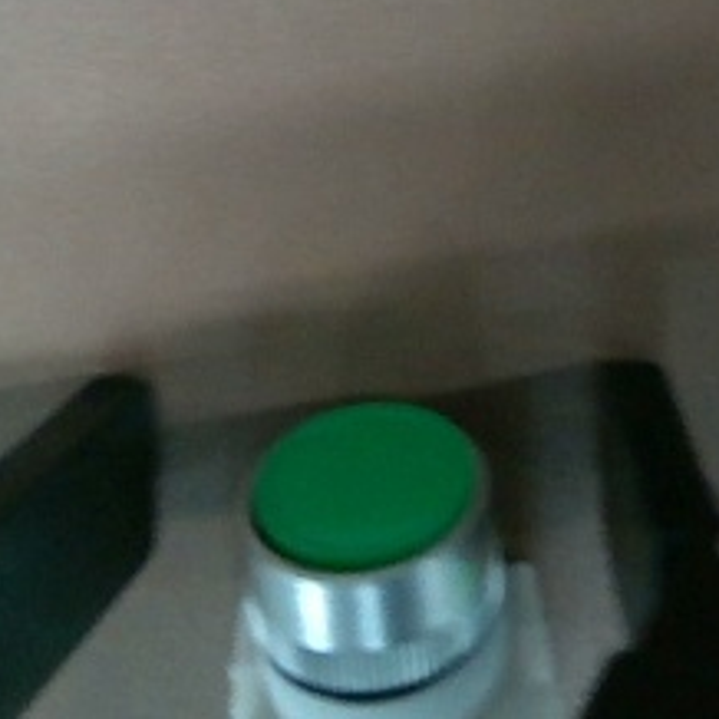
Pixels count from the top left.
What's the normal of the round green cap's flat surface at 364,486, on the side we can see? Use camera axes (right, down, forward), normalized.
(-0.11, -0.52, -0.85)
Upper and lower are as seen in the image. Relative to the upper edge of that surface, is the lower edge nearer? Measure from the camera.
yes
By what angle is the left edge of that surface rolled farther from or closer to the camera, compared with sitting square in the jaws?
farther by 3°
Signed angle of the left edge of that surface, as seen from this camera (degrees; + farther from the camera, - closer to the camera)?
7
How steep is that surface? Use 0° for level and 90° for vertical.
67°
